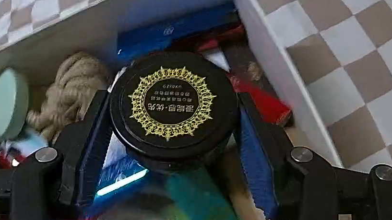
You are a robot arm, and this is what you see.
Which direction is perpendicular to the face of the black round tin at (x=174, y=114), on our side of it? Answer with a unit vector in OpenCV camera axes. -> x=0.13, y=-0.39, z=-0.91
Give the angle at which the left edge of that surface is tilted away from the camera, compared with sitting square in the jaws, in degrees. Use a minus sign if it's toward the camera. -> -3
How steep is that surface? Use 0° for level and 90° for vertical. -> 21°
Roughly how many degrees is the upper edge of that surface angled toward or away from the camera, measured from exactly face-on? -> 22° away from the camera
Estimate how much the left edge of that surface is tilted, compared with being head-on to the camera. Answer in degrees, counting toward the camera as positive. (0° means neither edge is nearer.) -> 4
